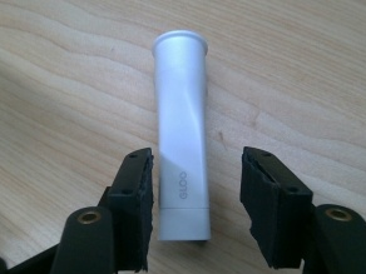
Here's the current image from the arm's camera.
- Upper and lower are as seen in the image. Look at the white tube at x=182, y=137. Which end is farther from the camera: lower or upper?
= the upper end
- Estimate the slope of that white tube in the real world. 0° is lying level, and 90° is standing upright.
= 2°
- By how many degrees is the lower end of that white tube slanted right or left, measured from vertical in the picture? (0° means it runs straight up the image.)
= right by 1°
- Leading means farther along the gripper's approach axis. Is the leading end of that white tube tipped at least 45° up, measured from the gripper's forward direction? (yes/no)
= yes
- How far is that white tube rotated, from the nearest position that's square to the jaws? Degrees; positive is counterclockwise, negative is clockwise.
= 0
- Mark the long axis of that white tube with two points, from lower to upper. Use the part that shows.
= x=183, y=239 and x=181, y=30
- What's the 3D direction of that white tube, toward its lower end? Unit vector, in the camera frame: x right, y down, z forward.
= [0.01, 0.95, -0.32]
